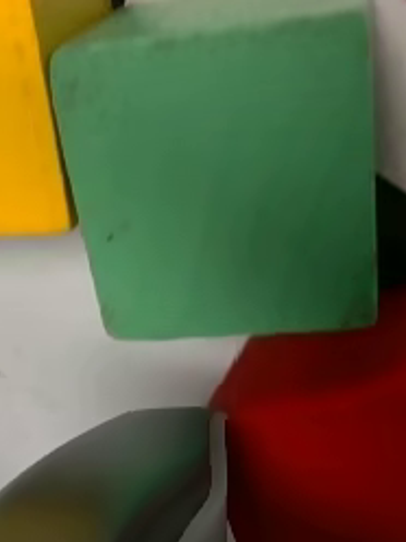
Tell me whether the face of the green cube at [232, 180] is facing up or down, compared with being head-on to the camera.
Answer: Down.
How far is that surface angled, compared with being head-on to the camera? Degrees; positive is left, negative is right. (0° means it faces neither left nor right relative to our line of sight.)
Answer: 5
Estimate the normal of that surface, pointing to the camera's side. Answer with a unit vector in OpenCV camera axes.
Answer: (-0.12, 0.35, -0.93)
